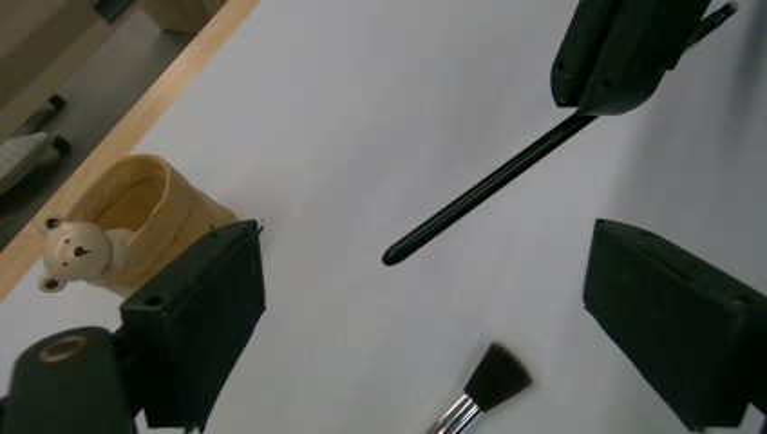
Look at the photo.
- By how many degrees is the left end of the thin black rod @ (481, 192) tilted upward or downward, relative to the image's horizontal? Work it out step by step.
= Ends: left (384, 262); right (592, 111)
Result: Down by 36 deg.
